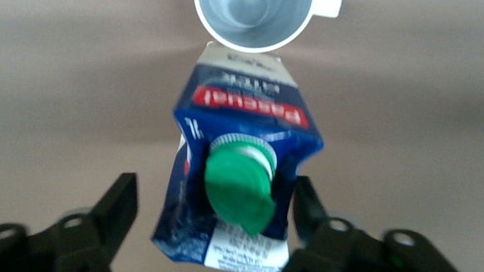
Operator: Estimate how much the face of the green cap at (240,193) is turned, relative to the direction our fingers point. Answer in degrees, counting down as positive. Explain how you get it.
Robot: Normal (right, down, forward): (-0.12, 0.31, -0.94)
Fingers: (-0.02, -0.27, 0.96)
Result: 2
